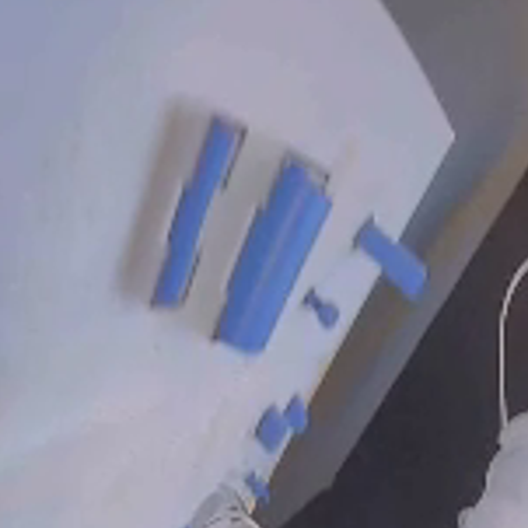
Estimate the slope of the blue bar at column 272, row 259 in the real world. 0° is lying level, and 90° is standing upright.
0°.
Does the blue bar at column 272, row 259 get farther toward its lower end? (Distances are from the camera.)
Yes.
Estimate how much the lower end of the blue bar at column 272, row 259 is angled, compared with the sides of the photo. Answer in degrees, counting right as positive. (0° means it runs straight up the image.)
-23
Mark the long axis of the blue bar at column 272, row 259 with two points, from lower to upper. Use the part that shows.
column 236, row 347 and column 311, row 169
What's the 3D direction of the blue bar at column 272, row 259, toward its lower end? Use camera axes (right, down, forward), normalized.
x=-0.43, y=0.86, z=0.28
